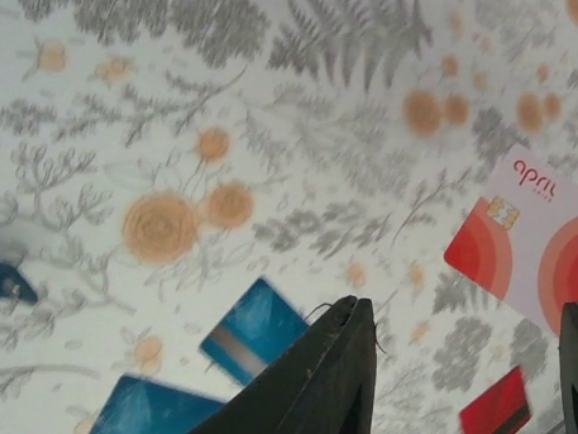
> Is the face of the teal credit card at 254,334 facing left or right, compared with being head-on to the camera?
right
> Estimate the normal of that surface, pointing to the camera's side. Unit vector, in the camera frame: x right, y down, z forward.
[0.46, 0.01, -0.89]
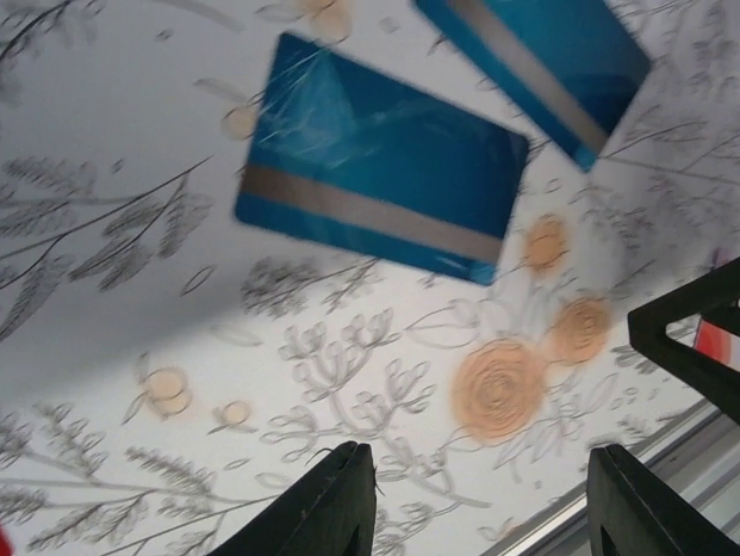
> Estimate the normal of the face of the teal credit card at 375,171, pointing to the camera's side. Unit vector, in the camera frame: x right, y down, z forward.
[0.27, 0.16, -0.95]
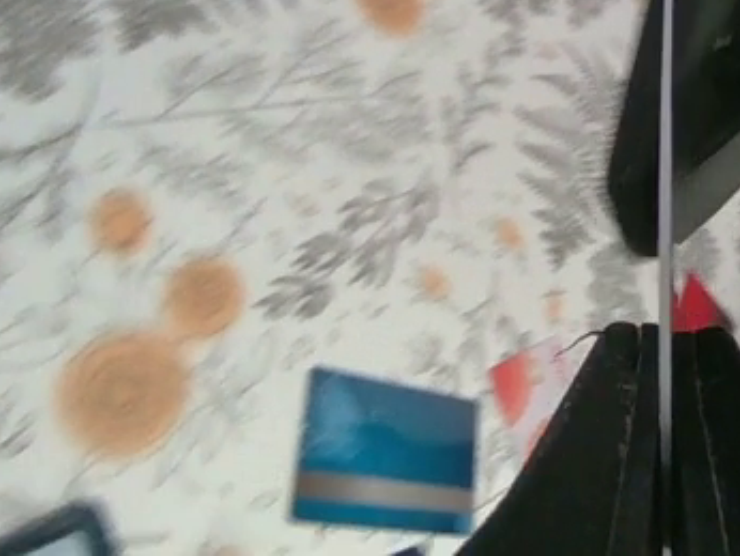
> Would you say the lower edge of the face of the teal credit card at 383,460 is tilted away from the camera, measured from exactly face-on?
no
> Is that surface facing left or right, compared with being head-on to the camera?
right
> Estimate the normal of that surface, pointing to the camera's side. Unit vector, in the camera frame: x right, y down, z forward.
[0.59, -0.23, -0.77]
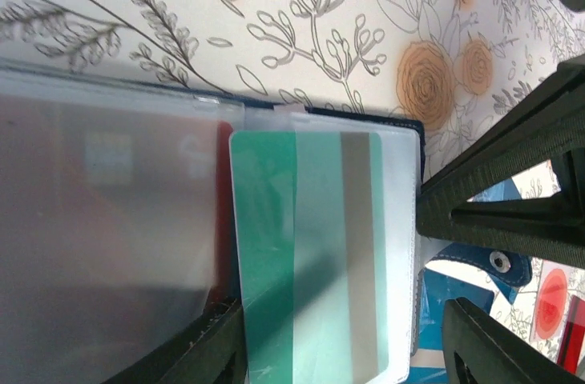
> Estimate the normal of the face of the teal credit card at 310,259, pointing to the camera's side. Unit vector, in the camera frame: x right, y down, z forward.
[0.48, 0.05, -0.87]
